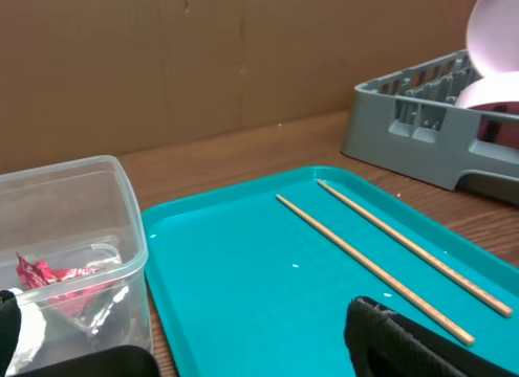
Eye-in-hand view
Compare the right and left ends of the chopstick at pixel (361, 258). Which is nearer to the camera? Right
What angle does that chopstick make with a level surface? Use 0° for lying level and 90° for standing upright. 0 degrees
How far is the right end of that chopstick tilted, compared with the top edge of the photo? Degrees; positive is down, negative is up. 37
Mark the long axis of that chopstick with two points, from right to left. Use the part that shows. (473, 343) and (277, 195)
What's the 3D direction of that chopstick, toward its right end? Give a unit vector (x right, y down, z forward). x=0.55, y=0.44, z=-0.71
